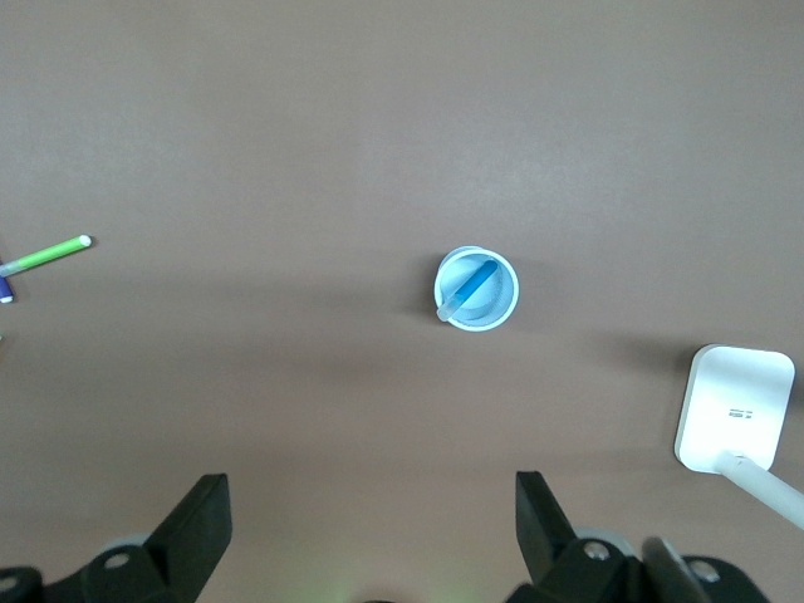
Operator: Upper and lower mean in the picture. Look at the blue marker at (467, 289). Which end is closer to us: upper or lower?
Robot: The lower end.
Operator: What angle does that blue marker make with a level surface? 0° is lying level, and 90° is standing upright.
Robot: 49 degrees.
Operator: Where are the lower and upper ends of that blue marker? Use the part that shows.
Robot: (439, 317) and (495, 261)
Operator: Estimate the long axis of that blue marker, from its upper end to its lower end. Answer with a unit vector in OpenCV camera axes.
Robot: [-0.57, 0.50, -0.65]
